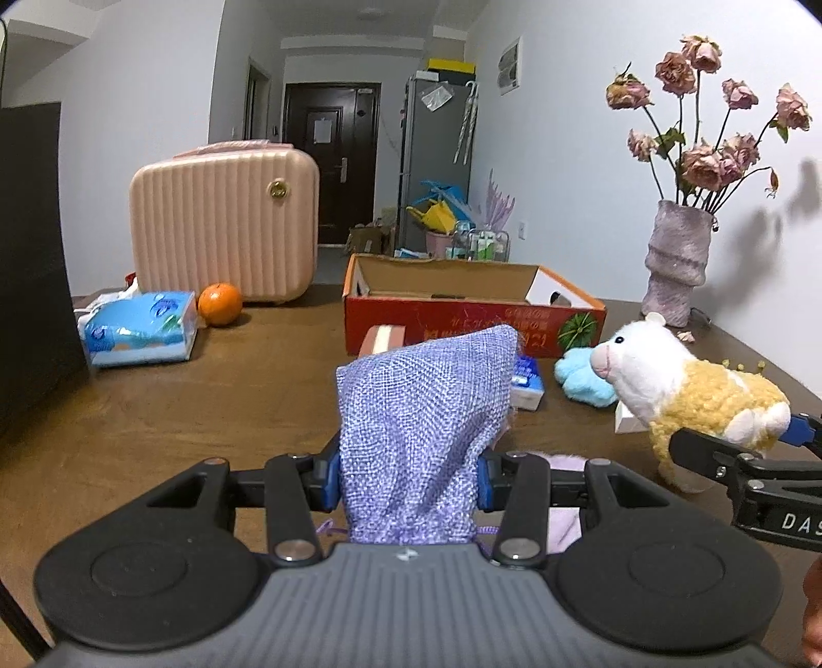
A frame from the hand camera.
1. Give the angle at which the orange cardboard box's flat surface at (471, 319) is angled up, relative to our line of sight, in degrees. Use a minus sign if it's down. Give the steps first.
Normal (right, down, forward): [0.10, 0.43, -0.90]
Result: -24
